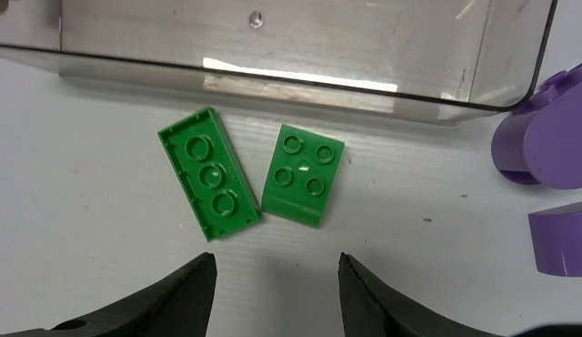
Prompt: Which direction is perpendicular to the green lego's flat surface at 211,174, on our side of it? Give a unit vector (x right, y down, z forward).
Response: [-0.11, 0.06, -0.99]

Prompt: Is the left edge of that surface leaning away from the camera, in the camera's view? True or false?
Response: true

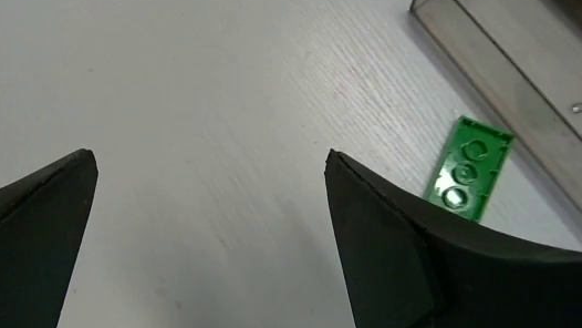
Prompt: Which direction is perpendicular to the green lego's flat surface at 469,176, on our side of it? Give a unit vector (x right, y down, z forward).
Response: [-0.22, -0.08, -0.97]

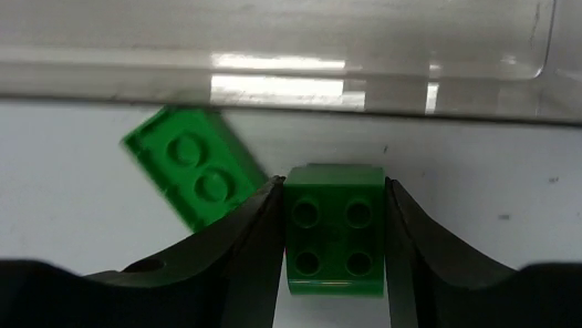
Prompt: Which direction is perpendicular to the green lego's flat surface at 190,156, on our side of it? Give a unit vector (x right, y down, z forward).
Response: [-0.17, 0.35, -0.92]

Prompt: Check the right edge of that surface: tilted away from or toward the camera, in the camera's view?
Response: toward the camera

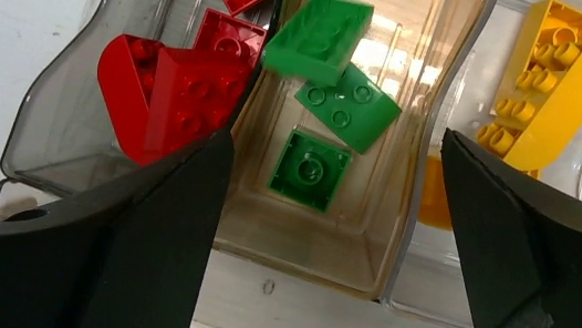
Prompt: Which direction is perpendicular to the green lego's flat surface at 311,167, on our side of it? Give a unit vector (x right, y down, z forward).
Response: [-0.17, 0.17, -0.97]

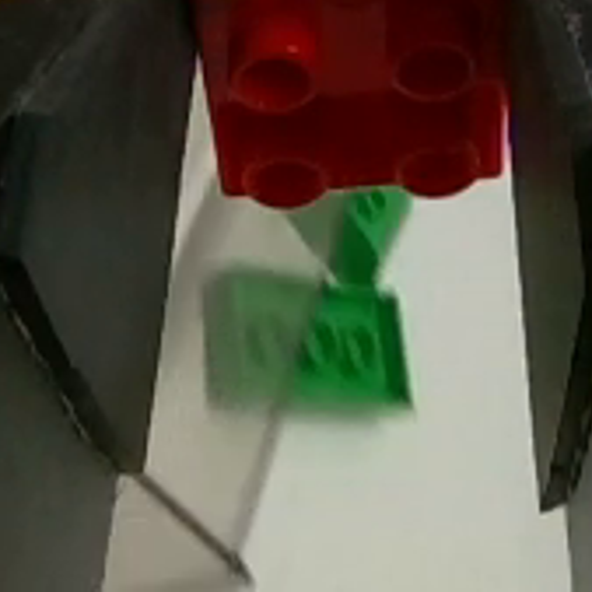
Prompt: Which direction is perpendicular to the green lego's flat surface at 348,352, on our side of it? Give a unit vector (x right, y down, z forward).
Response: [0.65, -0.26, -0.71]

